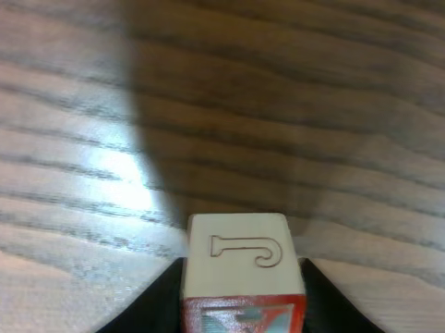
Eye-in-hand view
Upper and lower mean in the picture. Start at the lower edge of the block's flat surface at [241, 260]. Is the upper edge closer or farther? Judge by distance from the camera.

farther

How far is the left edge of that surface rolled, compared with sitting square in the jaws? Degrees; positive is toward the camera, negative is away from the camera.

1

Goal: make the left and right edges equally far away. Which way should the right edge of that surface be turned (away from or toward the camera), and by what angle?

turn it 2 deg toward the camera

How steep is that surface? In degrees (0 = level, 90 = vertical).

85 deg

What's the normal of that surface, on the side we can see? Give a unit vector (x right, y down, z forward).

(-0.01, -0.81, -0.58)

